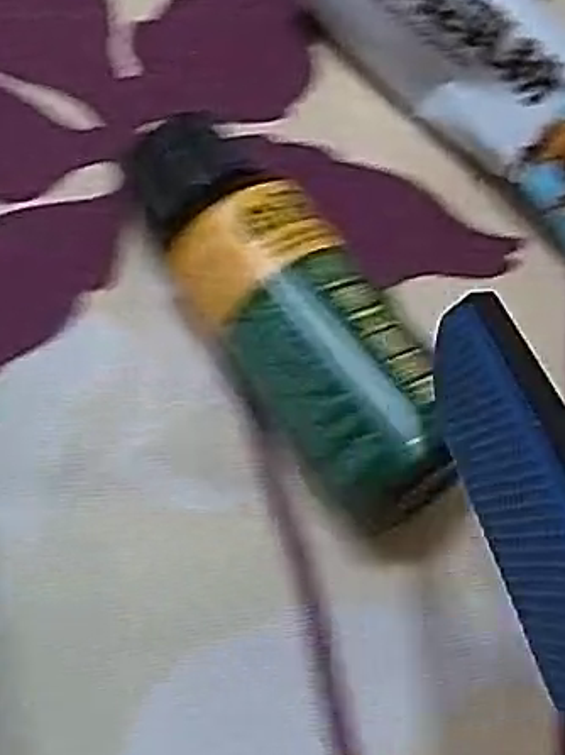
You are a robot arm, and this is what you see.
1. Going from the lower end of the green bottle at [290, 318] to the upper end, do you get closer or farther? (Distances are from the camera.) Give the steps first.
Ends: upper [158, 124]; lower [421, 510]
Axis, lower to upper (right, down, forward): (-0.52, -0.80, 0.28)
Result: Farther.
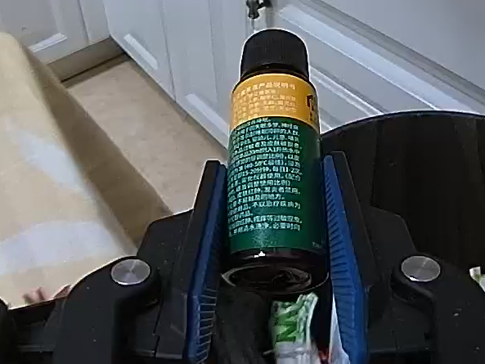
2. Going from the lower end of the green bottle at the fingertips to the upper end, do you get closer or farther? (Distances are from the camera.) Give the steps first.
Ends: upper [270, 29]; lower [278, 297]
Axis, lower to upper (right, down, forward): (0.01, -0.89, 0.46)
Result: Farther.
